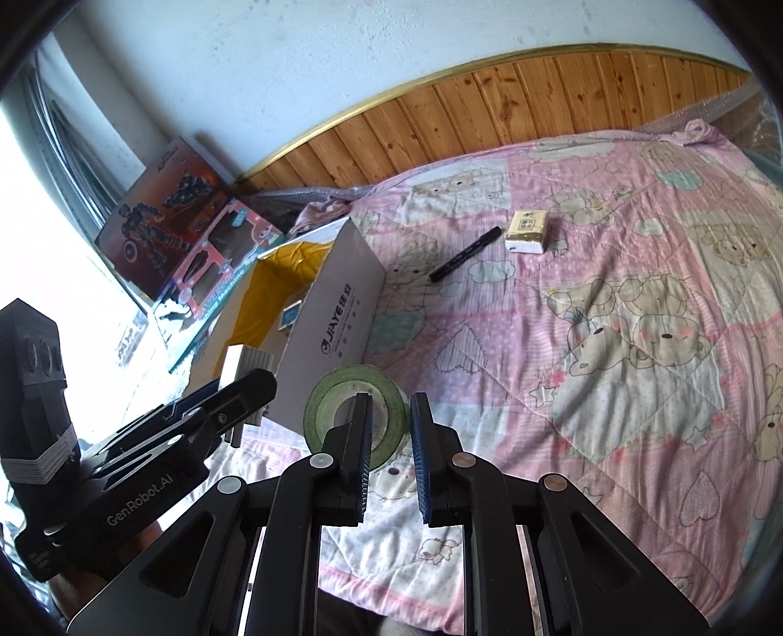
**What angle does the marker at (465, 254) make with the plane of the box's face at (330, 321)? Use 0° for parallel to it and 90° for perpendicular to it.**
54°

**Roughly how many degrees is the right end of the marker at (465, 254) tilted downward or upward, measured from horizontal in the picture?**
36° up

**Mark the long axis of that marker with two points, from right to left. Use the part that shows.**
(501, 229) and (430, 280)

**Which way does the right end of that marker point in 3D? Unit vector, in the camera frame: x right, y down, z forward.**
x=0.81, y=-0.59, z=-0.04

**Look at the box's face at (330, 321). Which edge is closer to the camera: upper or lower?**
Lower

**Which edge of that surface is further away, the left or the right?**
Right

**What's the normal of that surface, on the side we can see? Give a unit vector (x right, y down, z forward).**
x=0.87, y=-0.15, z=-0.47

